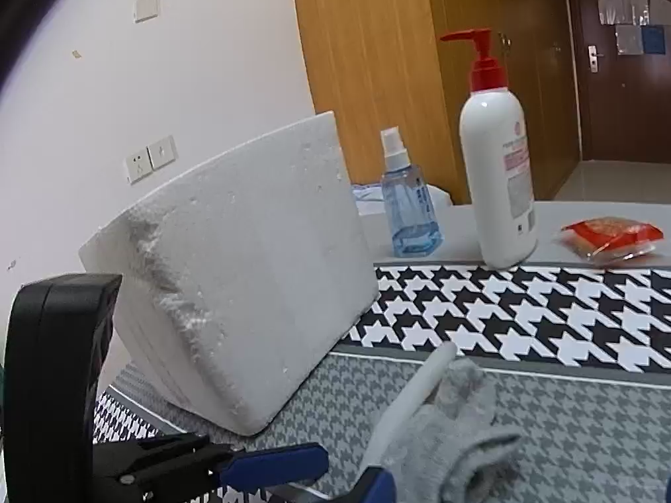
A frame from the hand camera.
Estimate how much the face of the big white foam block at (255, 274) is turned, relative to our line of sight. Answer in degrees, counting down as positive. -1
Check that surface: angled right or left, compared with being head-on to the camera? Right
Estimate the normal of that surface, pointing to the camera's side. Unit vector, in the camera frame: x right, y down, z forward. (0.73, -0.03, -0.69)
